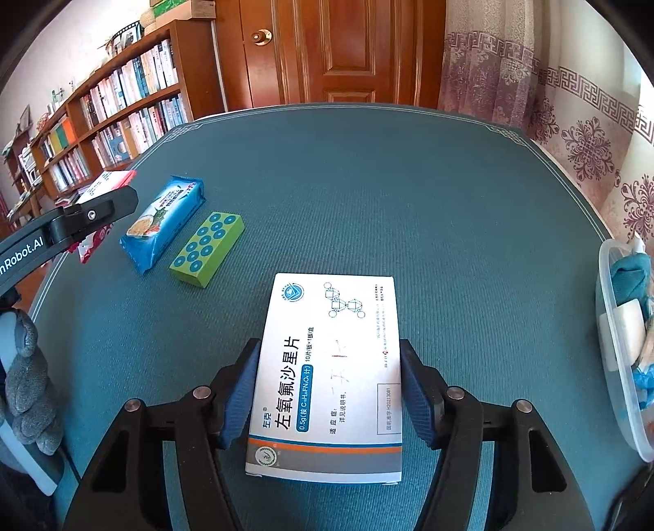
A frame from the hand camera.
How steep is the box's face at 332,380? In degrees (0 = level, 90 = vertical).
3°

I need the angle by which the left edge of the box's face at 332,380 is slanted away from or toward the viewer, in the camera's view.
away by 1°

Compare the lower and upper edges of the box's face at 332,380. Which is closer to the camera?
lower

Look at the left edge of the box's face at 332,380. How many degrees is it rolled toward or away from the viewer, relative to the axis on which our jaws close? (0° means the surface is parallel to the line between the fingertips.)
away by 2°

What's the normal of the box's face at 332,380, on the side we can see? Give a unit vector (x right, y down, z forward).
[-0.03, -0.66, -0.75]

